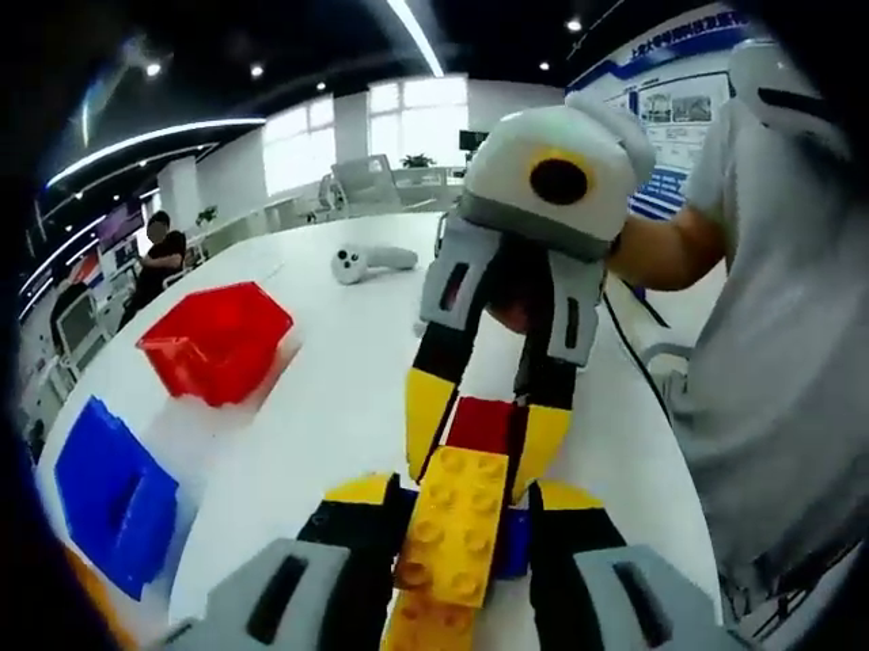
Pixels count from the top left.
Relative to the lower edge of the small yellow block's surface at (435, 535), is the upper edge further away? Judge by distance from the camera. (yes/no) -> yes
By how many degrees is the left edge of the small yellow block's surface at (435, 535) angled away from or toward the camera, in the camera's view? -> 1° toward the camera
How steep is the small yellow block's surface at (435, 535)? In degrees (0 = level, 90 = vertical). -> 7°
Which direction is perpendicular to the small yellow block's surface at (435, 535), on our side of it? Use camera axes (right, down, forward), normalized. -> (0.02, -0.80, -0.61)
